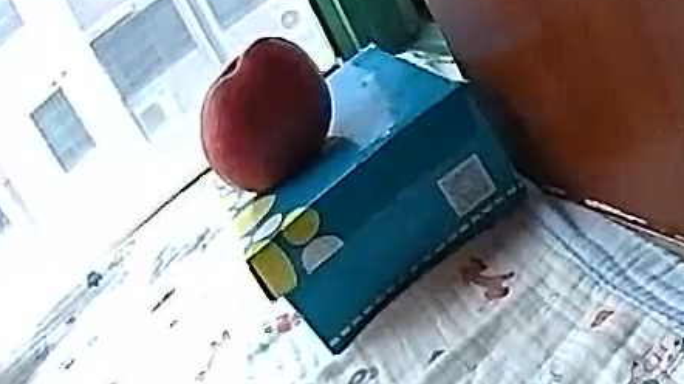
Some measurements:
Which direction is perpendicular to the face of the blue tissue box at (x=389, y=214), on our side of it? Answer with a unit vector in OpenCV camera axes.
x=0.26, y=0.23, z=-0.94
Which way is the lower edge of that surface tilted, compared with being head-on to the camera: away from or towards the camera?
away
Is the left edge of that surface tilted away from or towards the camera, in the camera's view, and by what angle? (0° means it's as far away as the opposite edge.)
towards by 19 degrees
